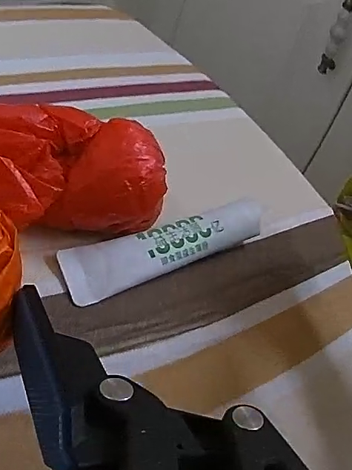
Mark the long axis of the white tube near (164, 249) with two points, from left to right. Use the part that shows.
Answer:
(63, 285) and (261, 210)
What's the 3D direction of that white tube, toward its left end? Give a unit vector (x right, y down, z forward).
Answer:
[-0.82, 0.28, -0.49]
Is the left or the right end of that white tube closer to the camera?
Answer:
The left end
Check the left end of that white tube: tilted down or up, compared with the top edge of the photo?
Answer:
Down
